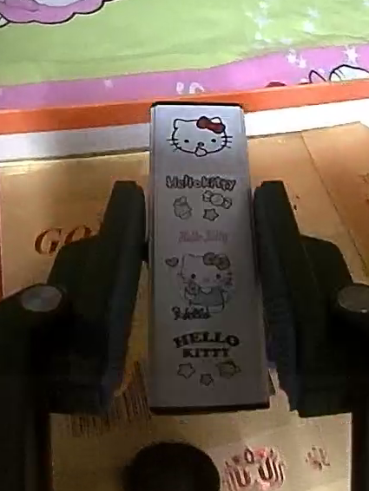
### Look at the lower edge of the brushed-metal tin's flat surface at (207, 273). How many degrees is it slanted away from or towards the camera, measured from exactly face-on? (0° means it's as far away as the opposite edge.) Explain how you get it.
Normal (right, down, forward): [0.13, -0.30, -0.95]
Result: 15 deg towards the camera.

